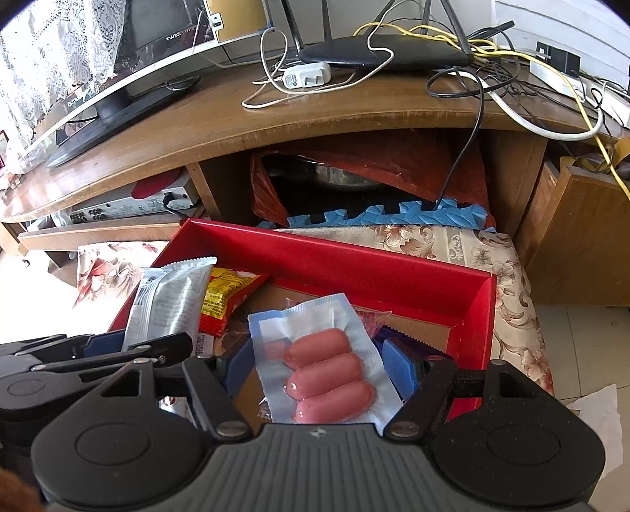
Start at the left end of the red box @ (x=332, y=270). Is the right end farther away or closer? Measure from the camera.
Closer

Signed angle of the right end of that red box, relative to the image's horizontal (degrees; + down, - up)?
14

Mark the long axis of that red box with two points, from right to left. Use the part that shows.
(x=502, y=313) and (x=161, y=229)

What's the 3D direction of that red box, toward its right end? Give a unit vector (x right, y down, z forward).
x=0.92, y=0.21, z=-0.33

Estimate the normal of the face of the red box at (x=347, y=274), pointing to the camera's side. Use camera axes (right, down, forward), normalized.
x=-0.39, y=0.70, z=-0.61

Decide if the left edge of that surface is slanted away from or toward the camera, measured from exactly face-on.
Away from the camera

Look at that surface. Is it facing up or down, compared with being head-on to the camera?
Down

